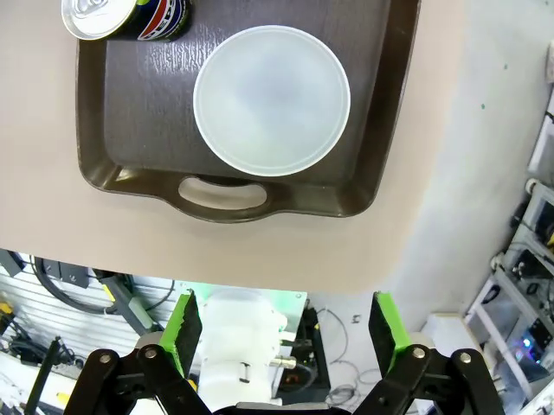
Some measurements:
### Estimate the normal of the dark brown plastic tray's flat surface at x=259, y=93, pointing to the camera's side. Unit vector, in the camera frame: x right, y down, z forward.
x=0.03, y=0.47, z=-0.88

